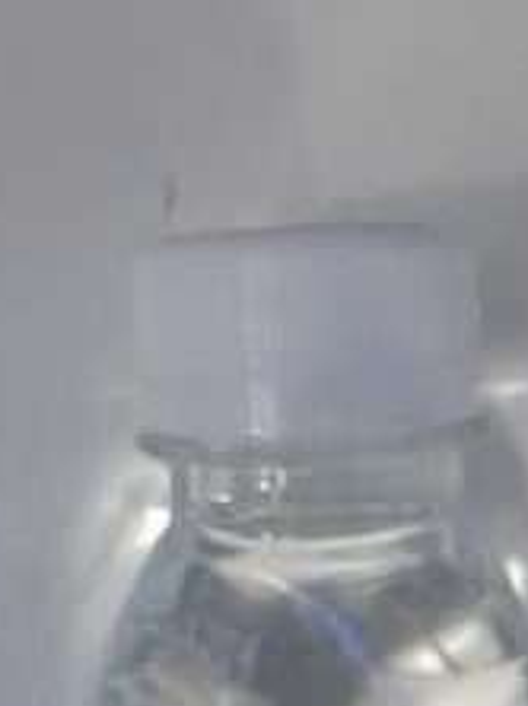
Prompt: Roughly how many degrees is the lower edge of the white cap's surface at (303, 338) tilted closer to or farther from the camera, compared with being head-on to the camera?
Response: farther from the camera by 6 degrees

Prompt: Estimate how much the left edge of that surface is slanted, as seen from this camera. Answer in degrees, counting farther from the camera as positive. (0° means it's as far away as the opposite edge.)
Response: -3

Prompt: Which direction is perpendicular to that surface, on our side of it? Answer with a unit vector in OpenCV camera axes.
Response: x=0.03, y=0.12, z=-0.99

